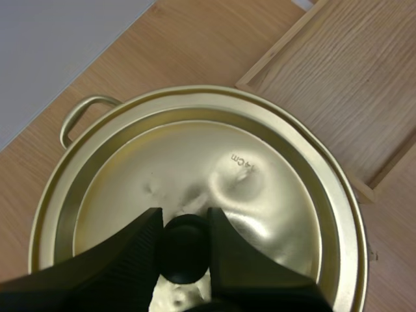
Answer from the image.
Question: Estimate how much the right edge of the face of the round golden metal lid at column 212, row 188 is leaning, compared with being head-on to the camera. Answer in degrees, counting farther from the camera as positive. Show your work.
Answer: Normal (right, down, forward): [-0.11, -0.10, -0.99]
Result: -5

